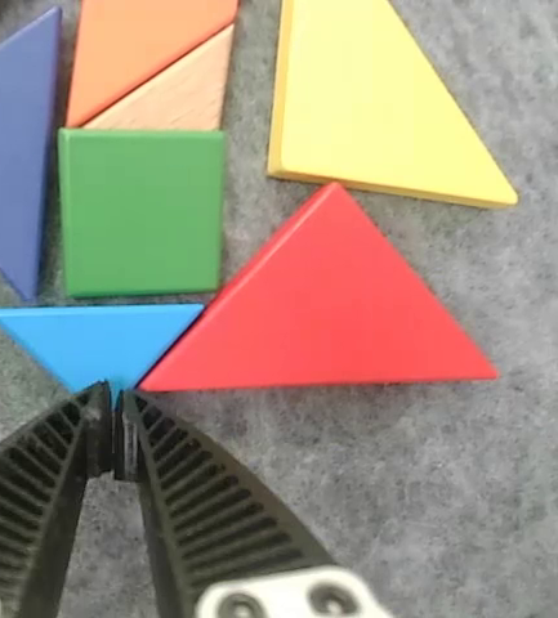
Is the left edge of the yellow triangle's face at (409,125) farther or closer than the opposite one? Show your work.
Normal (right, down, forward): (0.45, -0.07, -0.89)
Result: Closer.
